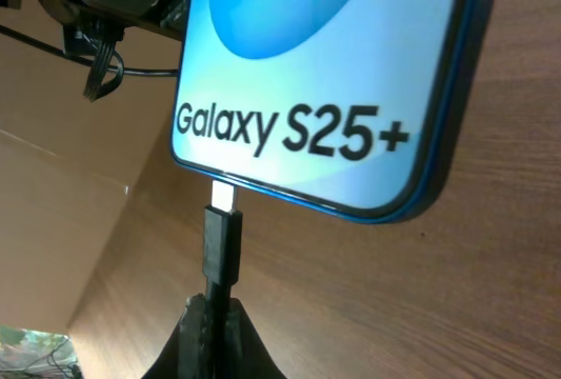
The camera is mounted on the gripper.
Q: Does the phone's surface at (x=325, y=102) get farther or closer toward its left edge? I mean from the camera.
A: farther
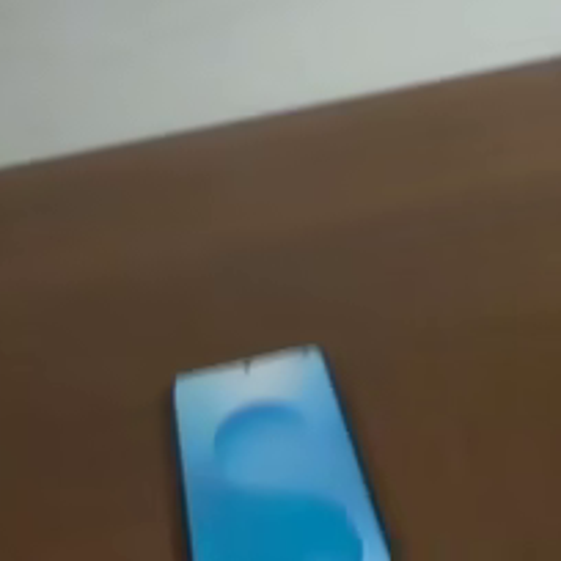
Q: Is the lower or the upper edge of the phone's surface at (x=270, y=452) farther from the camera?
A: upper
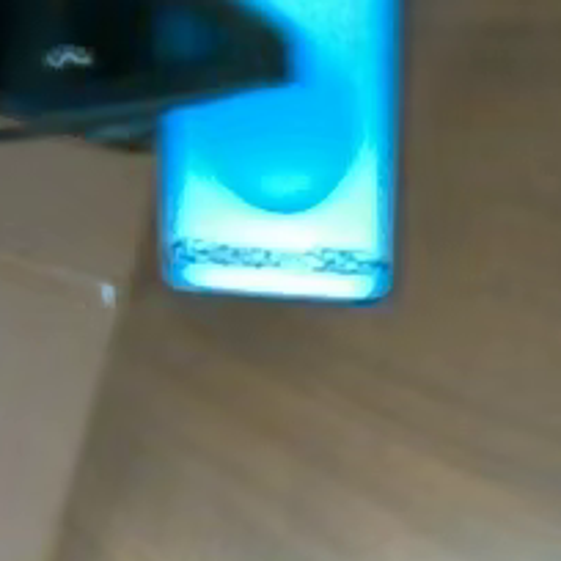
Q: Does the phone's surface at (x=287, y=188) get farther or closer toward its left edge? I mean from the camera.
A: farther
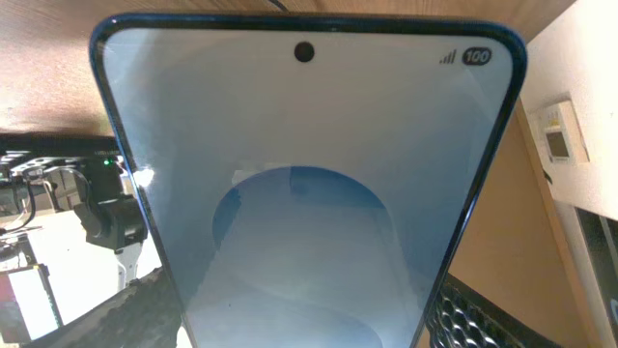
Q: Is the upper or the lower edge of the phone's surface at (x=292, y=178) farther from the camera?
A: lower
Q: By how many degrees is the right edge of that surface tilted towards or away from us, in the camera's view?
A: towards by 6 degrees
